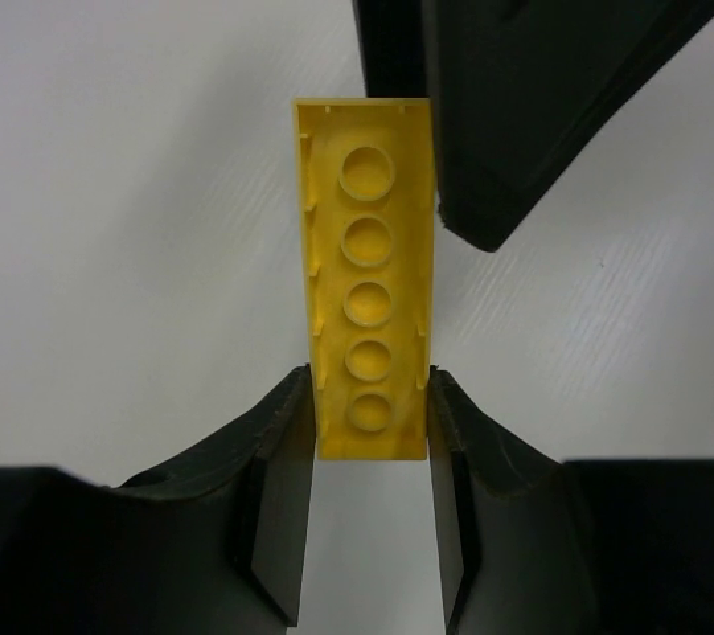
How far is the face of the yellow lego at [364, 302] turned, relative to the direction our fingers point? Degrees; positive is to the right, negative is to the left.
3
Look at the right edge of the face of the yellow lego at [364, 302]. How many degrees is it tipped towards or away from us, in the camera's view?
0 deg
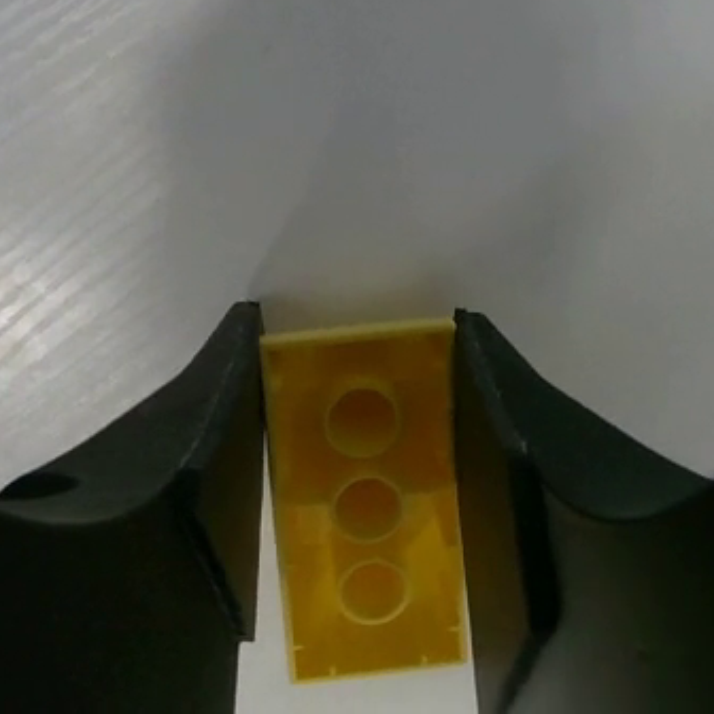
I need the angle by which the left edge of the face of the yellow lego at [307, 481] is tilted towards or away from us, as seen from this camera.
towards by 2 deg
